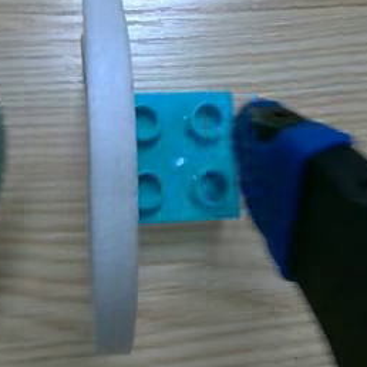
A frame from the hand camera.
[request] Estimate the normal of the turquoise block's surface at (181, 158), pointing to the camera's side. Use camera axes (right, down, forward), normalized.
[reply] x=0.12, y=-0.06, z=-0.99
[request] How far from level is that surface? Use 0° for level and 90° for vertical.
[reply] 2 deg
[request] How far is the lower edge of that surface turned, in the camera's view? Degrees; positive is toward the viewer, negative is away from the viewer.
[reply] 6
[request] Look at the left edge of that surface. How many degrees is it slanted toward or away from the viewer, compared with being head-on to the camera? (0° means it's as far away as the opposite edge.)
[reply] 7 deg toward the viewer
